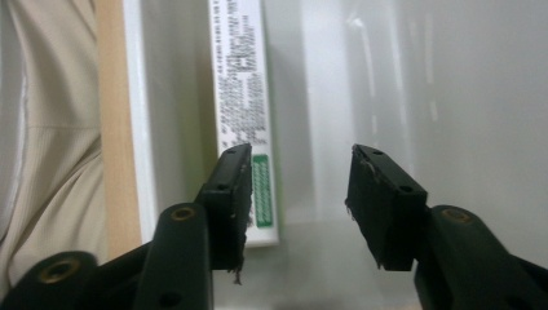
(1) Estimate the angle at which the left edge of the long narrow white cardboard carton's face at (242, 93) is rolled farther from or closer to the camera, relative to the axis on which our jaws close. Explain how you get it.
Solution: Normal (right, down, forward): x=0.00, y=-0.03, z=-1.00
Line between the fingertips: x=1.00, y=0.01, z=0.01
Result: 0 deg.
